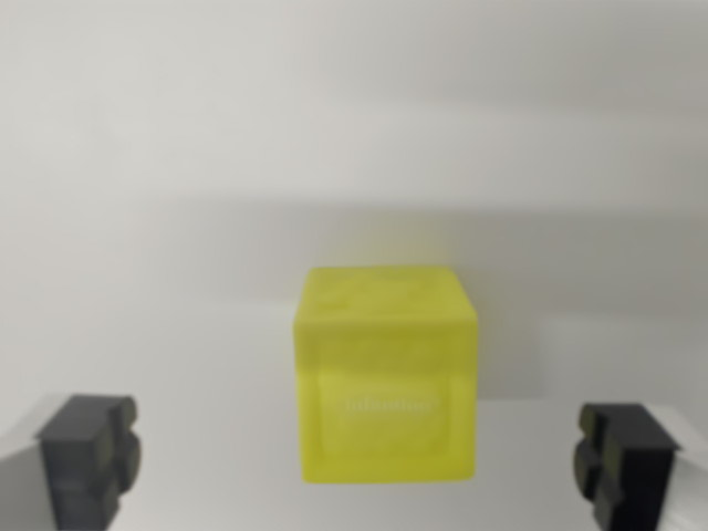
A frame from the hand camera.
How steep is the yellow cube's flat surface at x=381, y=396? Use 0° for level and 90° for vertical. 2°.
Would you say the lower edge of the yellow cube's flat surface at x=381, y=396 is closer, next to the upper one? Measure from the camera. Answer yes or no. No.
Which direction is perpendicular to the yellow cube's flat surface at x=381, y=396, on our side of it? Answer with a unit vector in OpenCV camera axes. x=-0.01, y=0.27, z=-0.96
